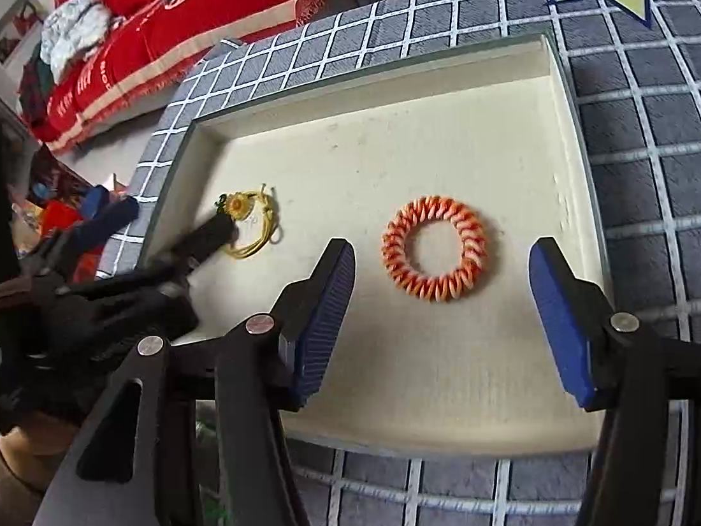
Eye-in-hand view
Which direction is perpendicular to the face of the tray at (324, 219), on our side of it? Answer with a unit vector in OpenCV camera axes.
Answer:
(-0.47, -0.33, -0.82)
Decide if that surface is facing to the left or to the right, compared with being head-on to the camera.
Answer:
left
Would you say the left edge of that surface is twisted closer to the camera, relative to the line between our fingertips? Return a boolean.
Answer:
false
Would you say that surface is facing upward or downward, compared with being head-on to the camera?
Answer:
up
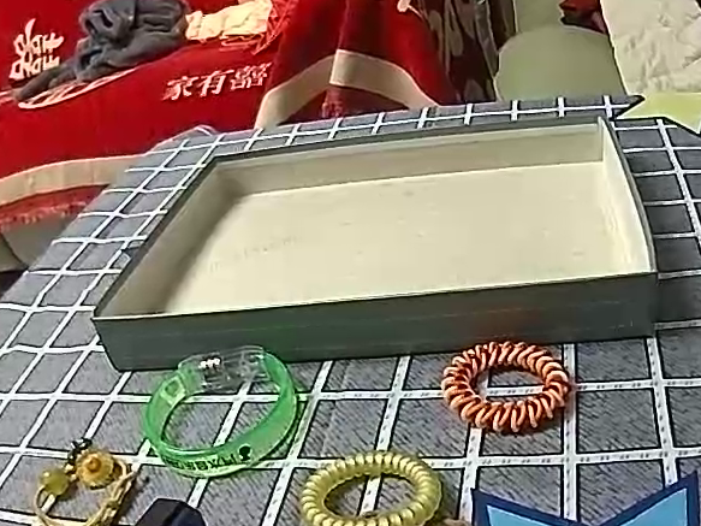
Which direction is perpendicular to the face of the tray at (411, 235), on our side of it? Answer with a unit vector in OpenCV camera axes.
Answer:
(-0.19, -0.84, -0.50)
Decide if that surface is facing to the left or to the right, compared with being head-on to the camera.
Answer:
left
